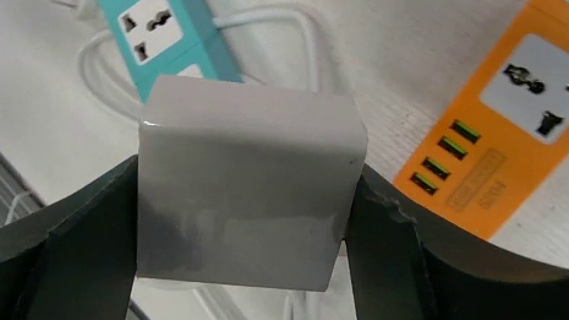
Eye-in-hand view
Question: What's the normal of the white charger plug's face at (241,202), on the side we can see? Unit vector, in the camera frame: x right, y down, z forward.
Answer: [0.06, 0.54, -0.84]

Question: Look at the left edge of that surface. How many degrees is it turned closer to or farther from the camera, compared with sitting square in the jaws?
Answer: 2° closer to the camera.

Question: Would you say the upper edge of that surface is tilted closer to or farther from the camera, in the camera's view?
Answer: Closer to the camera.

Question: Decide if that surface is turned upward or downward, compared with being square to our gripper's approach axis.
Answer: Upward.

